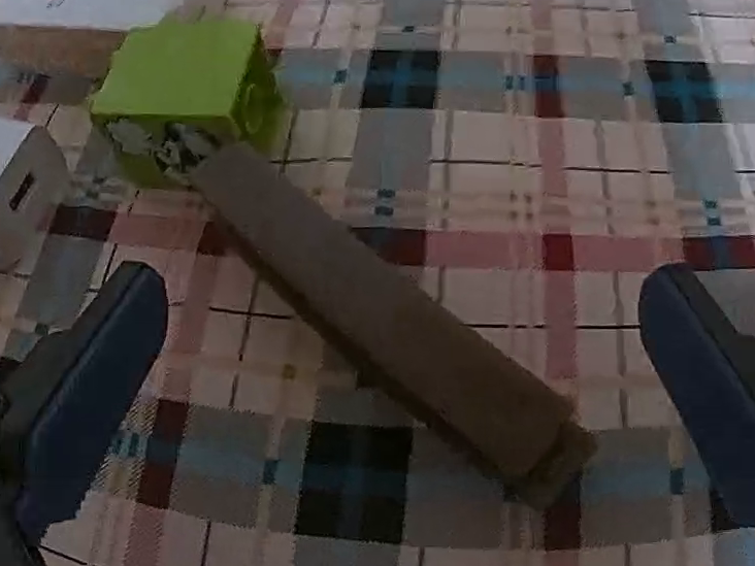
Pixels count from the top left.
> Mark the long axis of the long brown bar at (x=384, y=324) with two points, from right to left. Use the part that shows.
(x=574, y=477) and (x=206, y=155)
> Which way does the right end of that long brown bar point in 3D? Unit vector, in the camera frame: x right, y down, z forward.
[0.70, 0.62, -0.35]
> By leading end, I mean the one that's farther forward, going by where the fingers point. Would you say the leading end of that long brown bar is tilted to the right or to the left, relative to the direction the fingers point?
left
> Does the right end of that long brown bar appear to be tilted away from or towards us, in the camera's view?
towards
